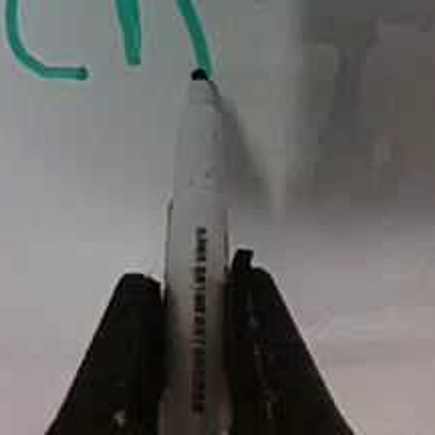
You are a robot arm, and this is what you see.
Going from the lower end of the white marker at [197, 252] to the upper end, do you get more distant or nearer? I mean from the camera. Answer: More distant.
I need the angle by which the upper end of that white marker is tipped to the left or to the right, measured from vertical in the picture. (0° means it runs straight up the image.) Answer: To the right by 1 degree.
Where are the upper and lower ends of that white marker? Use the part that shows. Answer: [201, 71] and [193, 434]
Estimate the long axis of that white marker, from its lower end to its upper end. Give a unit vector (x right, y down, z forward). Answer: [-0.01, -0.64, 0.77]
